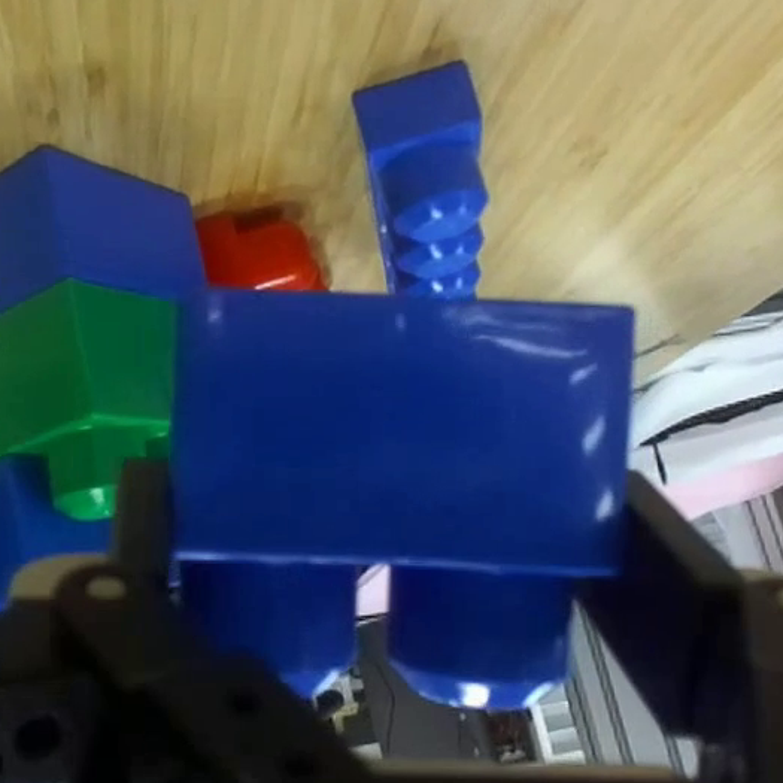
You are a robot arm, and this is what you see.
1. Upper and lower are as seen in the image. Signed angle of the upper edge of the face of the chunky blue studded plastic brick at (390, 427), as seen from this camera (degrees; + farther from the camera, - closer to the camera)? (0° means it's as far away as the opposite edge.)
2
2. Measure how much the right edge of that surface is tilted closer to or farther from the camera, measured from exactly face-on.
10° farther
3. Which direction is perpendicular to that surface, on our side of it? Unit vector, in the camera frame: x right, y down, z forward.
x=0.18, y=-0.07, z=-0.98
